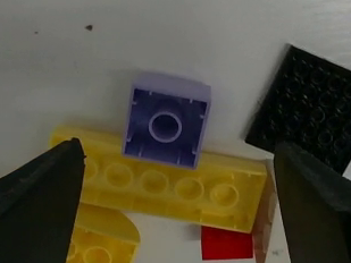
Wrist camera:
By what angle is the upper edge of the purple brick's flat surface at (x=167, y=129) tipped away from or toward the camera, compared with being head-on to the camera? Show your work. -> Normal (right, down, forward): [-0.05, 0.41, -0.91]
Result: toward by 24 degrees
